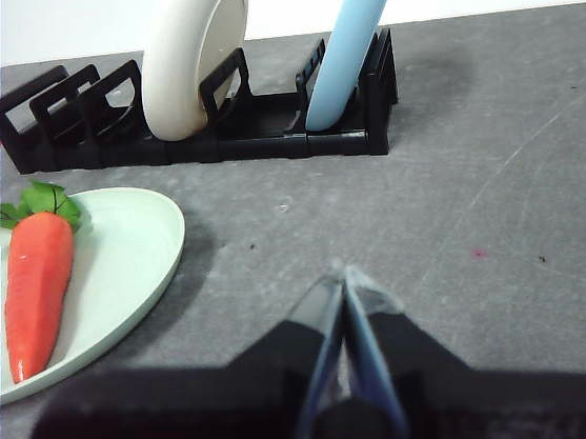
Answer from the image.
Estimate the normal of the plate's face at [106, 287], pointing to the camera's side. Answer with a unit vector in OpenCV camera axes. x=-0.27, y=-0.76, z=-0.59
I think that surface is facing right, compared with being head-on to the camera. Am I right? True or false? False.
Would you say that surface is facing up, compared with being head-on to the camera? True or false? True.
